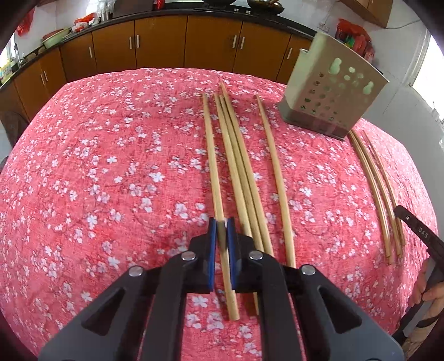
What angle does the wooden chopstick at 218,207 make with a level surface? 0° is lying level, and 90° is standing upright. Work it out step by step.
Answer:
Ends: lower 233,320; upper 204,93
Axis, upper to lower (right, down, forward): [0.13, 0.84, -0.52]
Up: [0.16, -0.53, -0.83]
Result: 0 degrees
